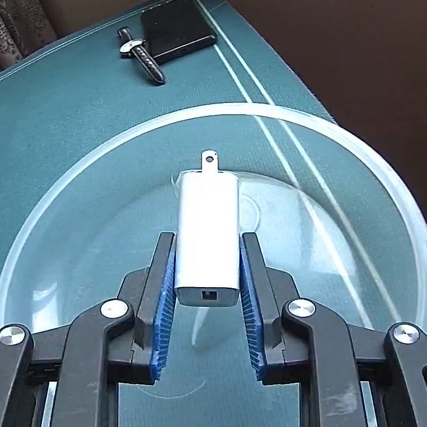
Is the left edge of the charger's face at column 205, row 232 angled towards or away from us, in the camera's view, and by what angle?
3 degrees away from us

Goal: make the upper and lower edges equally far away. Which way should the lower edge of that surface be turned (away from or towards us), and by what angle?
turn it 22 degrees away from us

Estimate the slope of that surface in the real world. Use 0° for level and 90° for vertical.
17 degrees

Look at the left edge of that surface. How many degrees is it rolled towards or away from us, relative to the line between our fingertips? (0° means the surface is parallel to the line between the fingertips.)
2 degrees away from us

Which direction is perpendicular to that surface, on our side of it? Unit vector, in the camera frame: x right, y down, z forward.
x=-0.03, y=-0.42, z=-0.91

